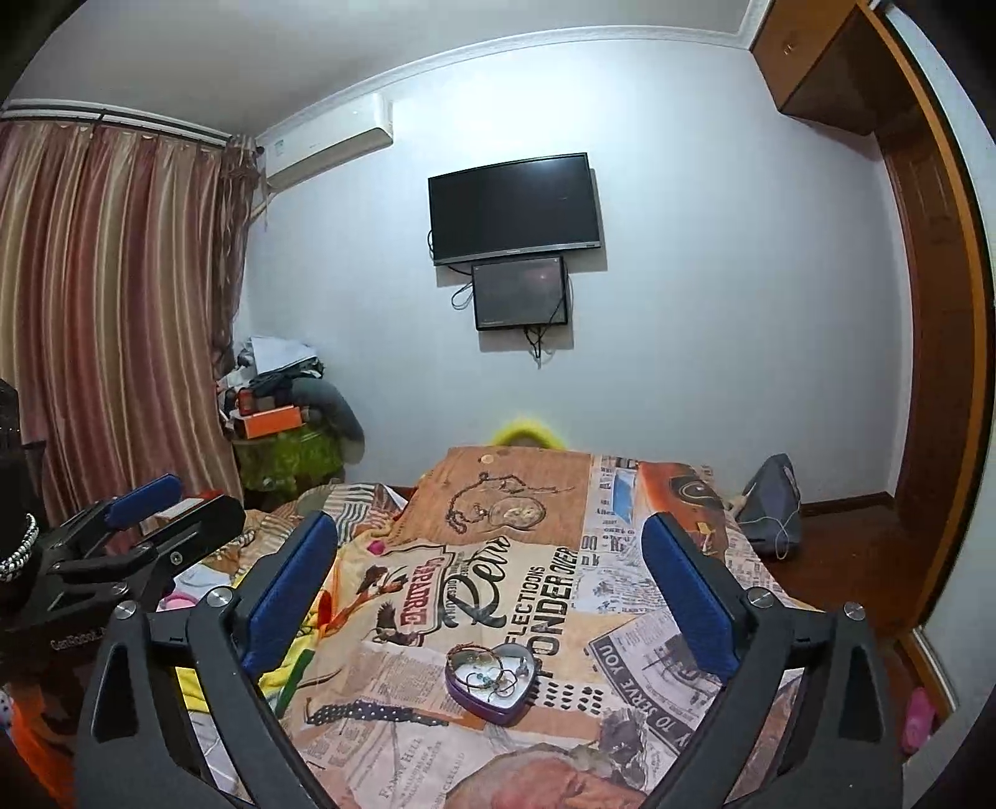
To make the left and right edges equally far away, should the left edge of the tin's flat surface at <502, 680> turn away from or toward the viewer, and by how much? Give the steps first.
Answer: Normal (right, down, forward): x=-0.10, y=-0.98, z=-0.19
Result: turn it 6° toward the viewer
